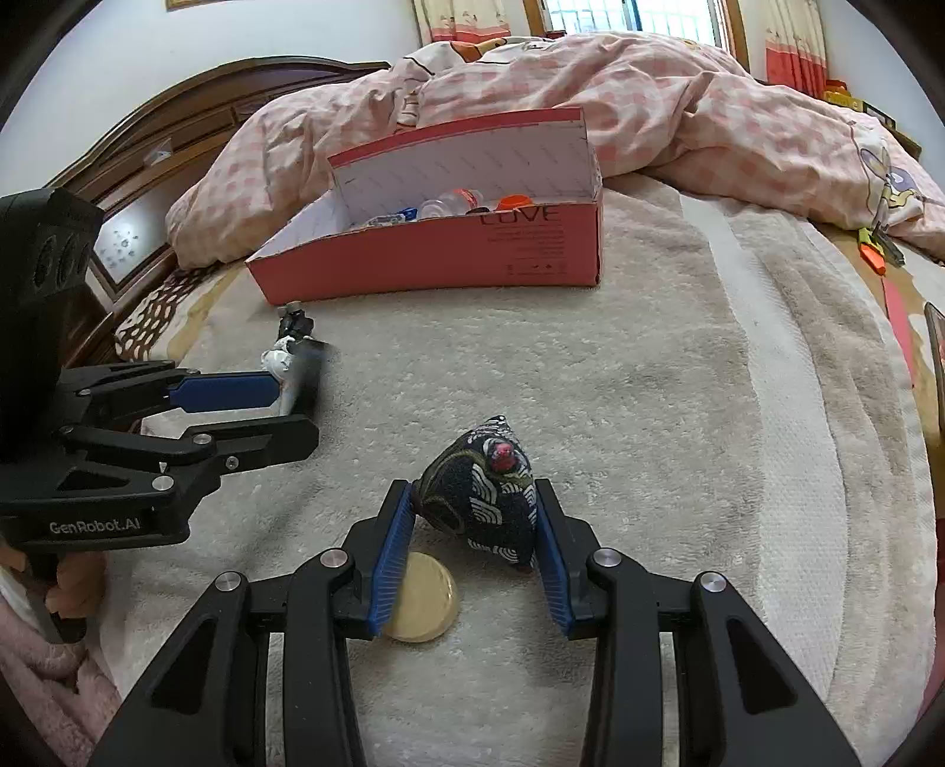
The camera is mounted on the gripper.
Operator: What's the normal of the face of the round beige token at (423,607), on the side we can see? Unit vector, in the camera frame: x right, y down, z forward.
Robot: [-0.18, -0.67, -0.71]
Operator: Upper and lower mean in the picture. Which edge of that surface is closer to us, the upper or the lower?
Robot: Lower.
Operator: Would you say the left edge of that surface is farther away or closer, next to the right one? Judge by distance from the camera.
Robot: Farther away.
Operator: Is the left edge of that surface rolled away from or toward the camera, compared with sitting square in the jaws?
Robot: Away.
